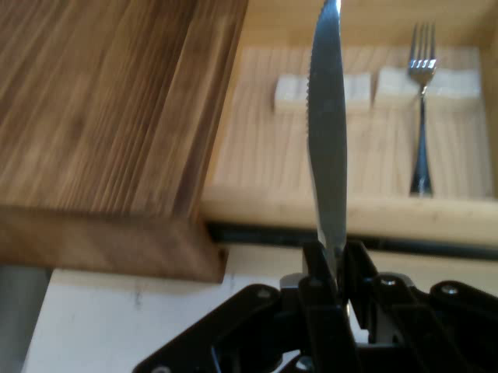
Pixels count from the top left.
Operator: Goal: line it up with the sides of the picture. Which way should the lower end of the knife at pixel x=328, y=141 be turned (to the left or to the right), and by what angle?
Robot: Turn it 1 degree to the left.
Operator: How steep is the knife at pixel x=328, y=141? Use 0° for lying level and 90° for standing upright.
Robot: 39 degrees.
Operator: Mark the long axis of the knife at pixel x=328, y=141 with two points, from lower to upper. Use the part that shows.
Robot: x=332, y=274 and x=326, y=0
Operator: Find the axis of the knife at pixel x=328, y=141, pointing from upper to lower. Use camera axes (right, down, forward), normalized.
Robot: (0.04, 0.99, 0.12)
